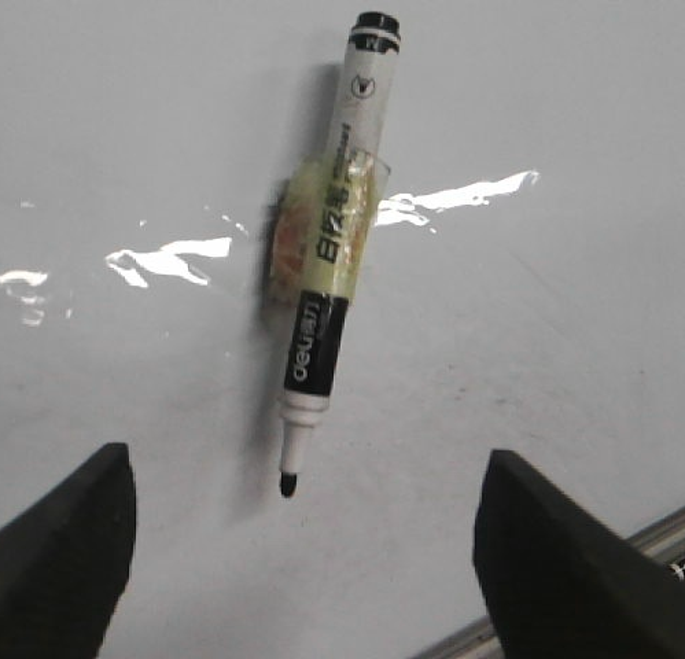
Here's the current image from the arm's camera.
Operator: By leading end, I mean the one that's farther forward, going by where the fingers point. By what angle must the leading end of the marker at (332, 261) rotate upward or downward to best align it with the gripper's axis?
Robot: Turn it downward by 68 degrees.
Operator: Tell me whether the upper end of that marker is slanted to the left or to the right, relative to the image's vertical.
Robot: To the right.
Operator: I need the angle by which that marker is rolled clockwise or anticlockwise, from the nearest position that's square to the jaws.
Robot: Clockwise by 10 degrees.
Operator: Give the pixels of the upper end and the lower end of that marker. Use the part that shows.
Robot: (381, 13) and (286, 496)
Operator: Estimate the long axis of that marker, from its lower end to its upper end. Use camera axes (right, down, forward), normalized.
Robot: x=0.19, y=-0.98, z=0.00
